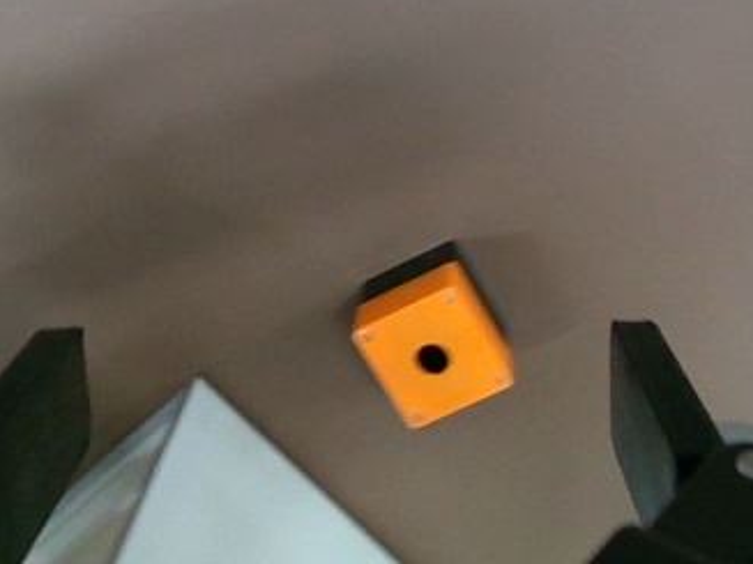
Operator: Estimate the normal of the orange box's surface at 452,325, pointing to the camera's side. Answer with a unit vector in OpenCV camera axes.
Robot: x=-0.09, y=0.48, z=-0.87
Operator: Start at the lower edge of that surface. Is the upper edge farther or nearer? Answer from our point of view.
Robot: Nearer.
